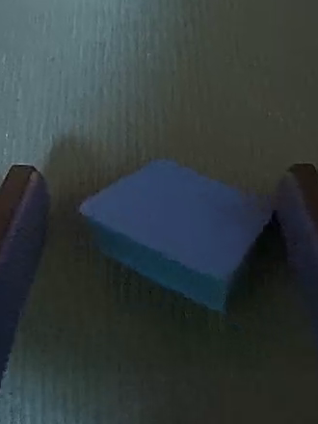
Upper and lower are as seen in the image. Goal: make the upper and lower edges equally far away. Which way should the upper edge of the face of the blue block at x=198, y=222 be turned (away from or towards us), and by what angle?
turn it 42° towards us
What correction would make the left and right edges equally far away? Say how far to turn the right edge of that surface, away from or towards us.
turn it 3° away from us
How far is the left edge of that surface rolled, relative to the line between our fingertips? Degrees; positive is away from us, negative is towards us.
5
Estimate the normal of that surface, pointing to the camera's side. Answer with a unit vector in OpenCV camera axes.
[-0.08, -0.68, -0.73]
